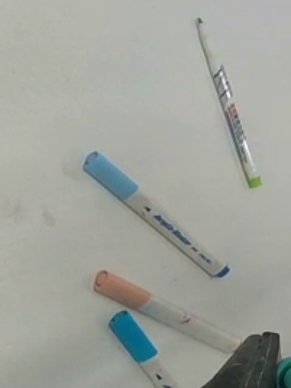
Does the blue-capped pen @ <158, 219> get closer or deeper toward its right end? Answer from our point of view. Deeper.
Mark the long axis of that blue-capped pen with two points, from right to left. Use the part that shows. <224, 277> and <88, 156>
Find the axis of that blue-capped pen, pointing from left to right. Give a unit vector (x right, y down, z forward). (0.65, 0.61, 0.46)
